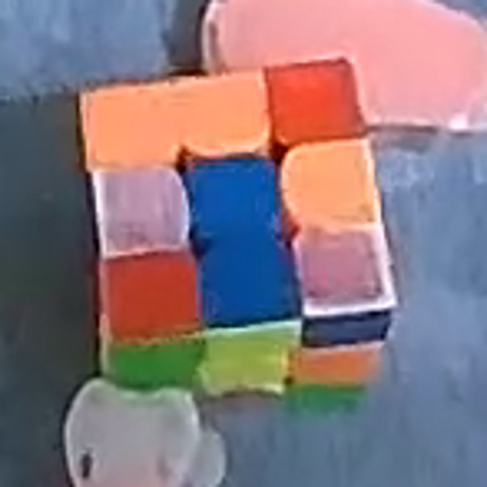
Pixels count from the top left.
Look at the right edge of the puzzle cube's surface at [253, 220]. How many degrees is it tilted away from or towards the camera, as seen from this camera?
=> 1 degree away.
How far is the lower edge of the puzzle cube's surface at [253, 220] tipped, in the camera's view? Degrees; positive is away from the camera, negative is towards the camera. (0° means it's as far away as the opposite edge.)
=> -23
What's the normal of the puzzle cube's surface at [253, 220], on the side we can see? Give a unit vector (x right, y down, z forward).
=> (0.02, -0.37, -0.93)
